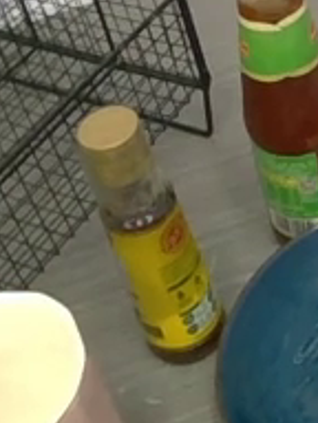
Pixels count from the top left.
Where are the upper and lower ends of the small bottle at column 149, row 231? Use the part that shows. column 98, row 109 and column 201, row 357
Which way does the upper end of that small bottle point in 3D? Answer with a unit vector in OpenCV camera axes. [-0.28, -0.69, -0.66]
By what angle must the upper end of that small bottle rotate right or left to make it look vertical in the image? turn it right by 23°
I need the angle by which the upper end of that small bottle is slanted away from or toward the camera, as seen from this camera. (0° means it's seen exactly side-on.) toward the camera by 43°
